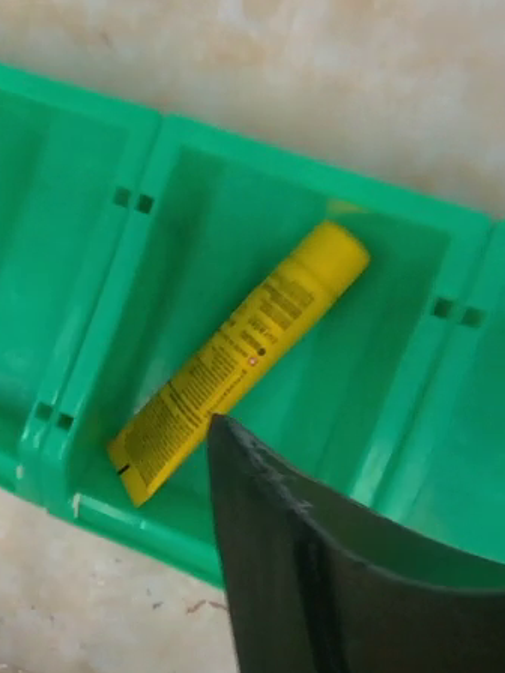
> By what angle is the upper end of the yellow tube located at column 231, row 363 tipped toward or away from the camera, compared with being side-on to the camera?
Toward by 6°.
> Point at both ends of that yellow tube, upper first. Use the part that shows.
column 353, row 236 and column 114, row 484
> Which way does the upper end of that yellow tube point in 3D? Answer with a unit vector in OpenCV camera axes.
[0.68, -0.73, -0.04]
